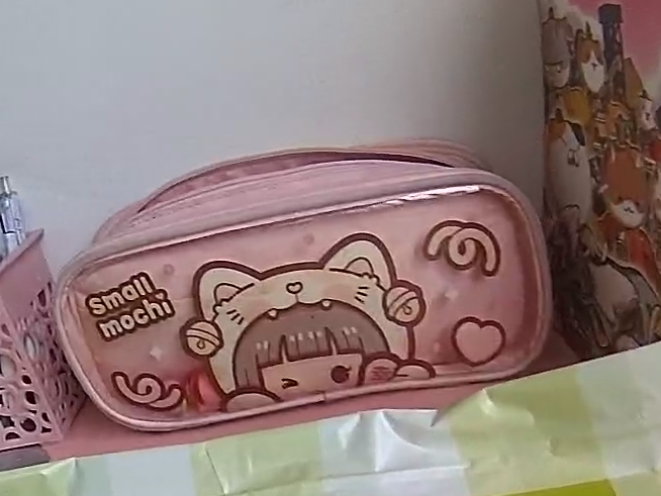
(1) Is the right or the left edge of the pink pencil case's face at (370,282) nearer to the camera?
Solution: left
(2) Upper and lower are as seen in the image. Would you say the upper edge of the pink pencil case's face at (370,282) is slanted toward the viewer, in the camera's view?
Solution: yes
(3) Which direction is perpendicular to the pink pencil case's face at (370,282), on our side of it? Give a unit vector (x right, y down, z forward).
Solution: [0.12, 0.24, -0.96]
